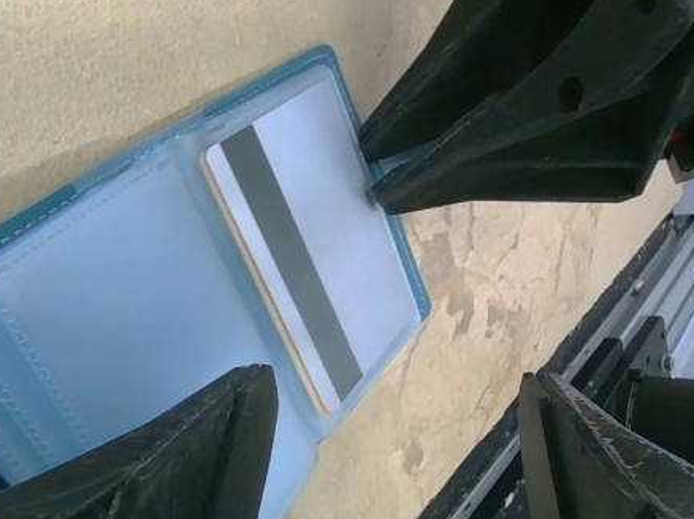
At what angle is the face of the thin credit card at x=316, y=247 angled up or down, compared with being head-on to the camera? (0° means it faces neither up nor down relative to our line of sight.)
3° up
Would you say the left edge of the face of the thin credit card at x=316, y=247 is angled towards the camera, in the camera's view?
Yes
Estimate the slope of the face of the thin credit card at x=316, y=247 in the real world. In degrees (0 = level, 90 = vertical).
2°
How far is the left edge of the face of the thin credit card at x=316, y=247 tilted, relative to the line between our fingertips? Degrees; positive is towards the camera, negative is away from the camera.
58
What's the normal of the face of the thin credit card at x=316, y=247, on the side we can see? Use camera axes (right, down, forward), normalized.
(0.78, -0.03, -0.62)
